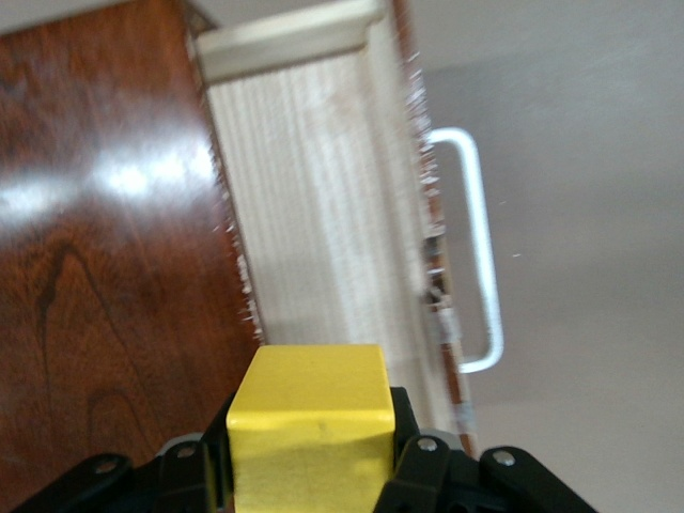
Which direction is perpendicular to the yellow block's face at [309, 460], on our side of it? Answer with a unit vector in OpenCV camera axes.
[0.00, 0.25, -0.97]

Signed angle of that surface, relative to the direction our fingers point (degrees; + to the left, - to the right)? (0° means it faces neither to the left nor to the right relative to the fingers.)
0

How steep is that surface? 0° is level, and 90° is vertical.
7 deg.

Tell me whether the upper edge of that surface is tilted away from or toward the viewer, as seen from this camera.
Toward.

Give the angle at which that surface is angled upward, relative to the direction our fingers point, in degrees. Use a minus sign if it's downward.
-8

